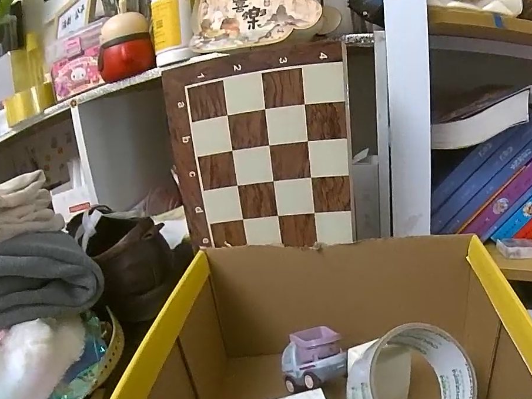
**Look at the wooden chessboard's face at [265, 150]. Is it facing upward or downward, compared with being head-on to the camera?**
Down.

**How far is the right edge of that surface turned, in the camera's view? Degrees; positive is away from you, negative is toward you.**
-14

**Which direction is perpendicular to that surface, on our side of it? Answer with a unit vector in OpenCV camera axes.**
[-0.23, 0.27, -0.94]

